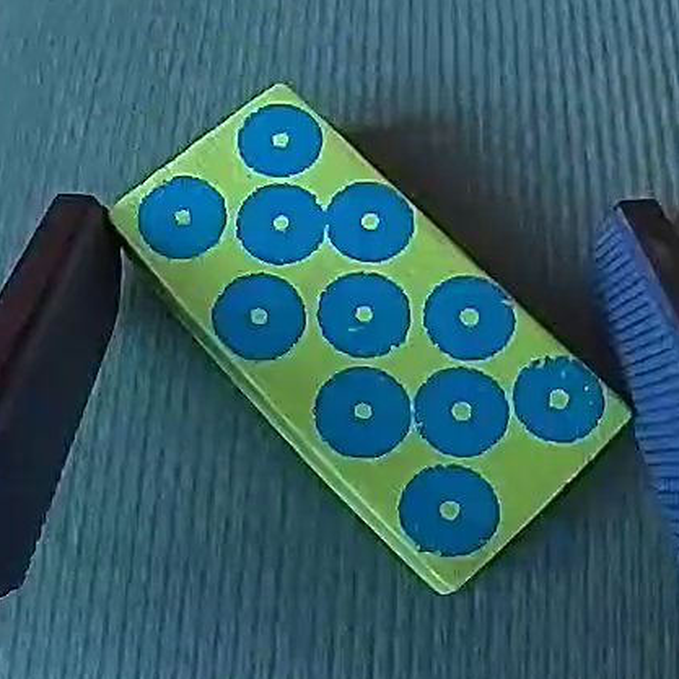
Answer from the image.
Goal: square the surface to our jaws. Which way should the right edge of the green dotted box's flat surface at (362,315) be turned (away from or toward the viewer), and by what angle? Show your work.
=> Normal (right, down, forward): [-0.02, -0.20, -0.98]
Line between the fingertips: [1.00, 0.00, -0.01]
Result: turn it away from the viewer by 1°
